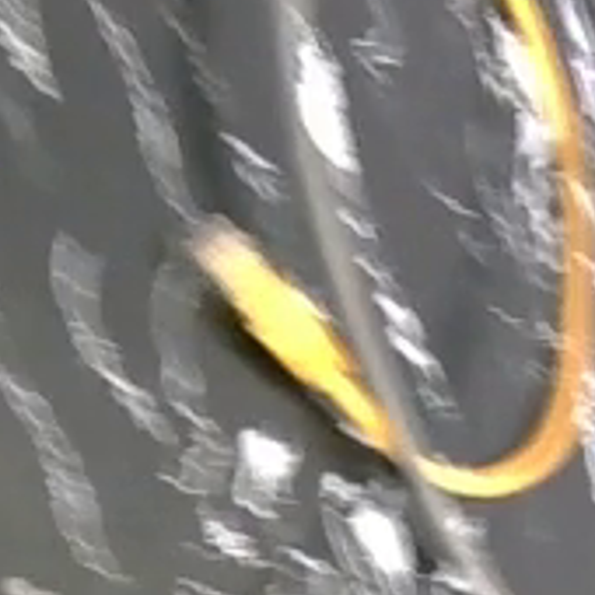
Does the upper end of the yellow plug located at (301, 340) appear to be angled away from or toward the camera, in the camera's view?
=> Toward
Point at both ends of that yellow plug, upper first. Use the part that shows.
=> (203, 230) and (392, 444)
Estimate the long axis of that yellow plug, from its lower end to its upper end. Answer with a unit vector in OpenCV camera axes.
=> (-0.54, -0.61, -0.58)
